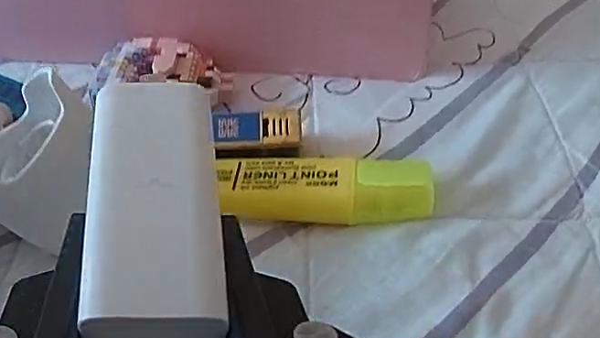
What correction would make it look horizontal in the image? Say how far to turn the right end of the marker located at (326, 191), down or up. Turn it up by 2°.
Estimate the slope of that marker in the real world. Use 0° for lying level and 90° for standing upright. 4°.
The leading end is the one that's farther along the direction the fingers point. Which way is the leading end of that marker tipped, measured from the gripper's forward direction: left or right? Left.
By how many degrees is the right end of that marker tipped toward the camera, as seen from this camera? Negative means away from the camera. 4
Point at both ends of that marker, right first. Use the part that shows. (436, 195) and (214, 185)
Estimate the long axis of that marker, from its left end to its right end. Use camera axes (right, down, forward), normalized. (0.99, 0.05, -0.12)
